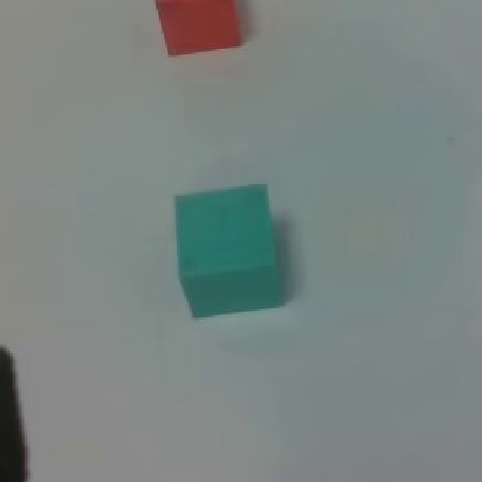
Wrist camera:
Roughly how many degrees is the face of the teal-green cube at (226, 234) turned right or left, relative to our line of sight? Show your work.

Normal (right, down, forward): x=-0.10, y=-0.43, z=-0.90
Result: Left by 7°

